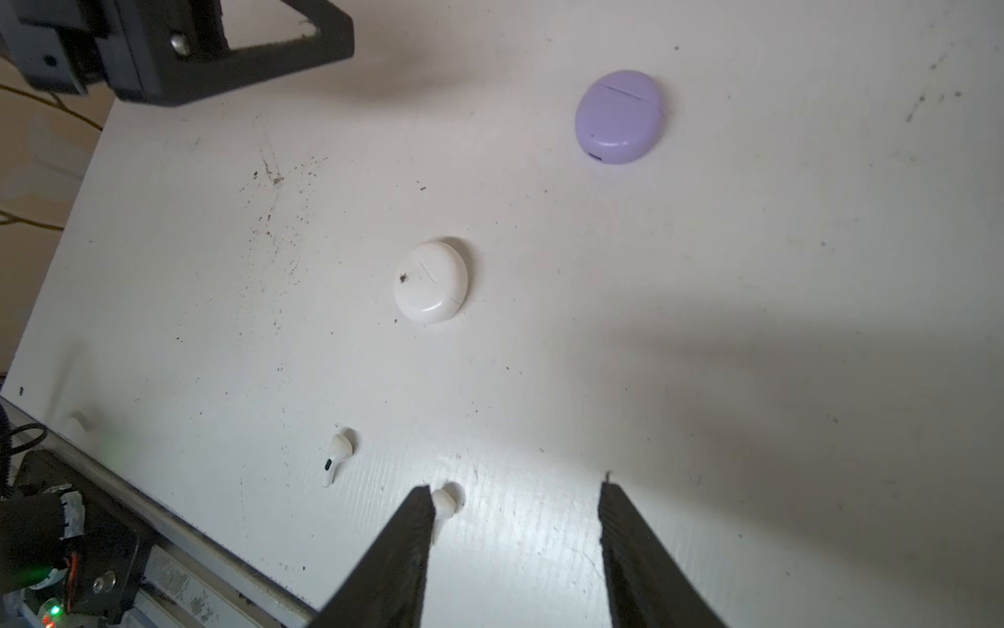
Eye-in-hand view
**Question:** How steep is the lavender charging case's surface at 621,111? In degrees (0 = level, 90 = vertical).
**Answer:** 2 degrees

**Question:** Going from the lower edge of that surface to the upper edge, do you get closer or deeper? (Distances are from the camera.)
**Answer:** Deeper

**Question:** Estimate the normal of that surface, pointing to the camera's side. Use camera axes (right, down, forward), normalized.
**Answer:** (-0.30, -0.18, -0.94)

